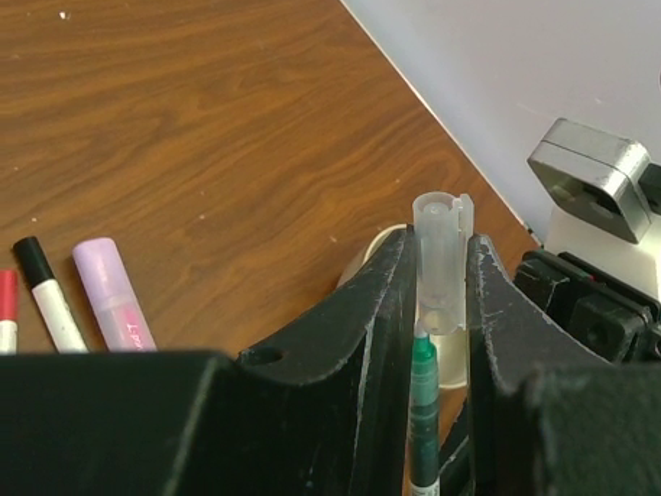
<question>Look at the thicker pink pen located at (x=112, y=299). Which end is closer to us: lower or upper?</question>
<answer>the lower end</answer>
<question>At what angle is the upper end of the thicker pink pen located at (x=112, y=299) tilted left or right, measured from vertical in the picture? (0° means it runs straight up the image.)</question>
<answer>left by 20°</answer>
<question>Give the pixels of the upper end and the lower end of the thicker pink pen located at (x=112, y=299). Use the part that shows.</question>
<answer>(x=90, y=239) and (x=134, y=359)</answer>
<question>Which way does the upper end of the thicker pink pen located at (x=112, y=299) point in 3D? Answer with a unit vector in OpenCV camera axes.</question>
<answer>x=-0.42, y=-0.90, z=0.15</answer>
